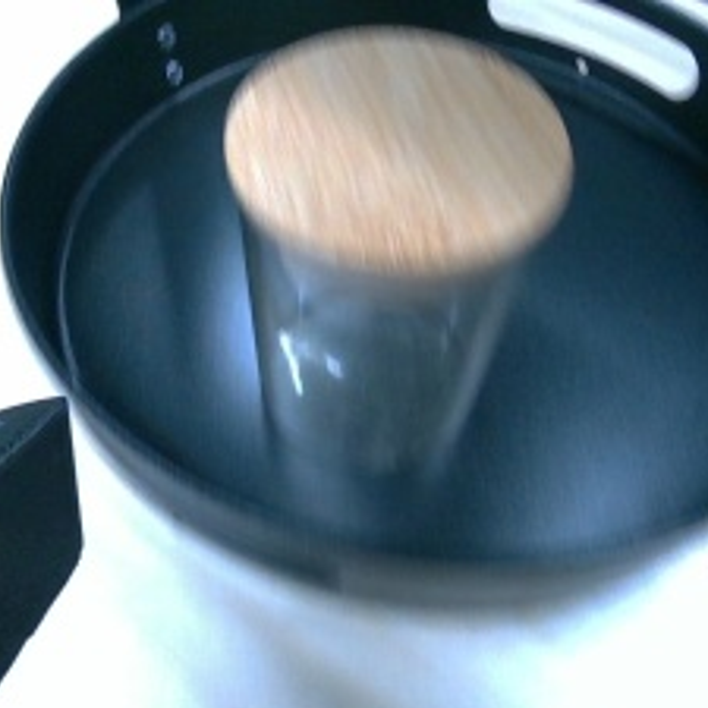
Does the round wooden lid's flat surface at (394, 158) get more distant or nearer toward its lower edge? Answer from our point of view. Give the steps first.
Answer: Normal (right, down, forward): (0.05, -0.55, -0.83)
Result: Nearer.
